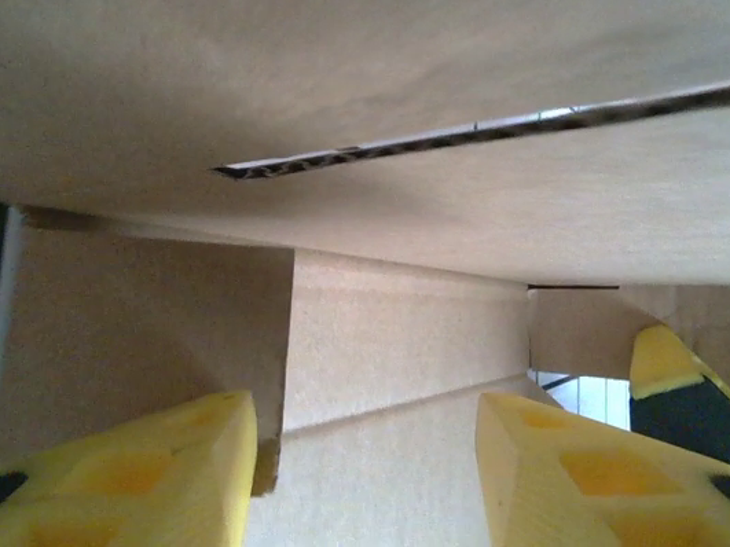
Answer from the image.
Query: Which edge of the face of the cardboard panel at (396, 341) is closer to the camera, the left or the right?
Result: Left
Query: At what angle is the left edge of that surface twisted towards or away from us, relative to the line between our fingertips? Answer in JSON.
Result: {"direction": "towards", "degrees": 55}
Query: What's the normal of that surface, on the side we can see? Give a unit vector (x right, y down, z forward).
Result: [0.82, 0.03, -0.57]
